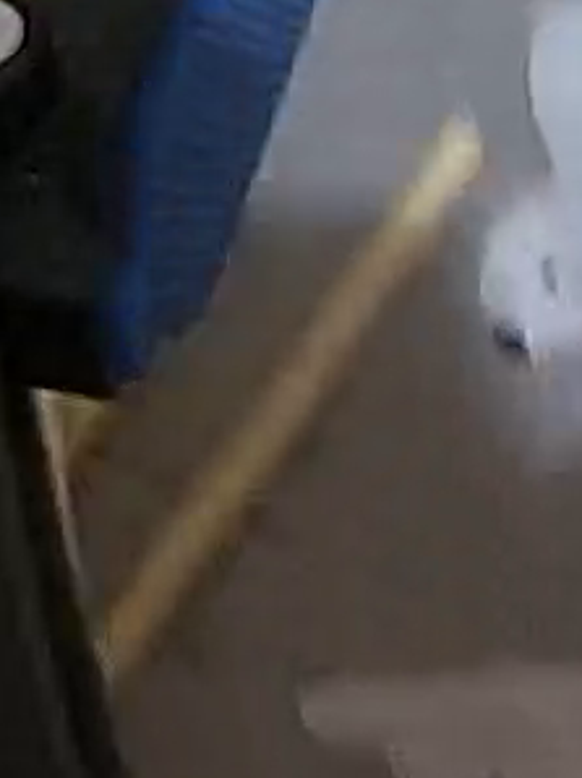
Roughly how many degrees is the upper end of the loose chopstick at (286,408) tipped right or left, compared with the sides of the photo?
35 degrees right
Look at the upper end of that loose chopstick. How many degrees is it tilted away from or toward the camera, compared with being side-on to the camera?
3 degrees away
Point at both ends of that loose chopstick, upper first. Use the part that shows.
(476,128) and (92,676)
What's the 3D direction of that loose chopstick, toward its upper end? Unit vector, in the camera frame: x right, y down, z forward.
x=0.55, y=-0.83, z=0.07
